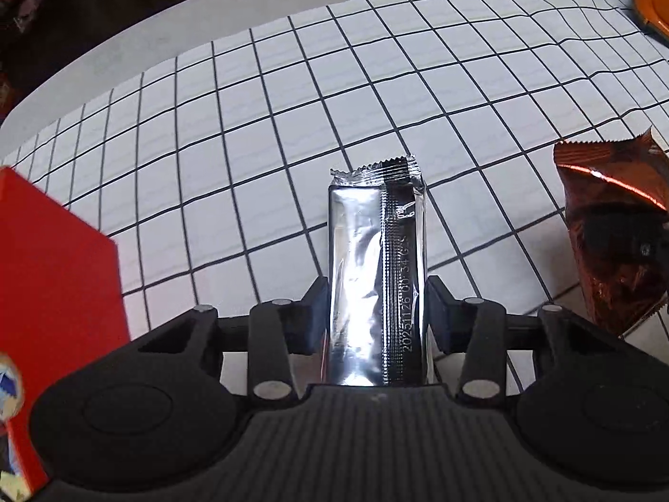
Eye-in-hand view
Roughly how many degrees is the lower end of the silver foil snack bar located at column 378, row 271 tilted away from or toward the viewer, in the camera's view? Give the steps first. Ends: lower column 374, row 387; upper column 382, row 154
Axis, upper to lower (right, down, forward): (-0.08, 0.95, -0.31)
Result: 17° toward the viewer.
